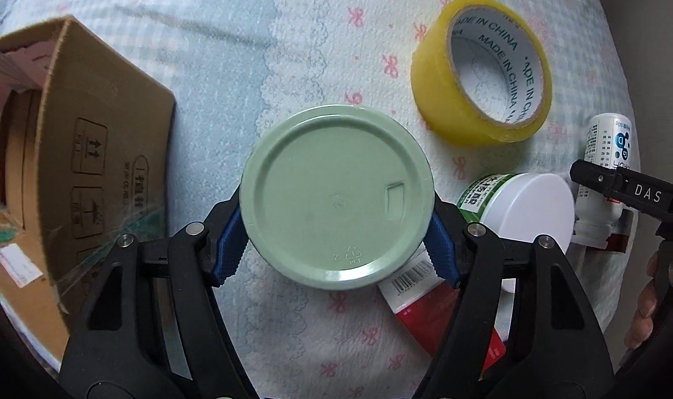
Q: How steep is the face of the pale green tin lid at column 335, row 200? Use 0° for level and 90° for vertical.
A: 1 degree
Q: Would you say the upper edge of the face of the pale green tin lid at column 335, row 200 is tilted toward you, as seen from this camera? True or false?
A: true
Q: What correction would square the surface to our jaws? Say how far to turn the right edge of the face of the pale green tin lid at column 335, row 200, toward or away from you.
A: turn it toward me by 3 degrees
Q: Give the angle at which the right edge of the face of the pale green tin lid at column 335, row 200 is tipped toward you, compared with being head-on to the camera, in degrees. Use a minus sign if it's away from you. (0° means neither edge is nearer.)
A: -4
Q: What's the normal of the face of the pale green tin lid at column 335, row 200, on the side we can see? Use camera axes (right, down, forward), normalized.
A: [0.07, 0.14, -0.99]
